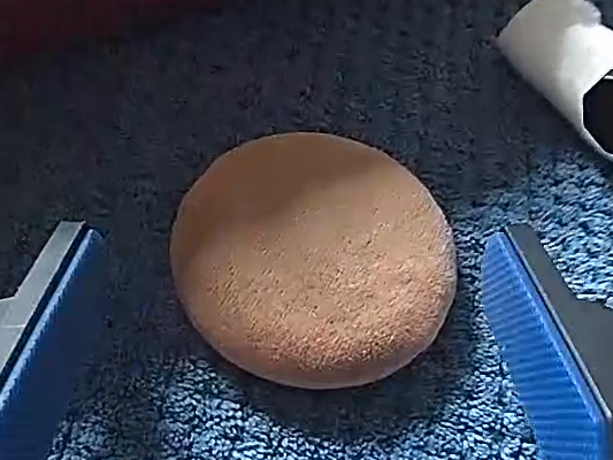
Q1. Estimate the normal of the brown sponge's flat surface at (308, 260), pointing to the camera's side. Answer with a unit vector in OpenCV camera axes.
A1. x=0.11, y=-0.50, z=-0.86

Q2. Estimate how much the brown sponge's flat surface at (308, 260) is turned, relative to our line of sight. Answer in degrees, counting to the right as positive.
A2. 8

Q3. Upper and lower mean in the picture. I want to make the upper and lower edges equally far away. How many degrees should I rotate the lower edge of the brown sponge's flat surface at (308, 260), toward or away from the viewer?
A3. Turn it 28° away from the viewer

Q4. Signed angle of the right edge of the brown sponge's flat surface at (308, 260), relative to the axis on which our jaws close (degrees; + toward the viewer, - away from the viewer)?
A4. -5

